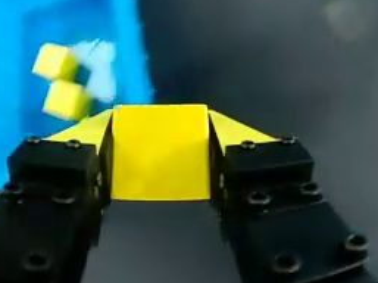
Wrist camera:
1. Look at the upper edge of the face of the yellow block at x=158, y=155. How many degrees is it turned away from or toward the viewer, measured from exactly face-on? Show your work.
Normal (right, down, forward): [0.05, -0.10, -0.99]
Result: 3 degrees away
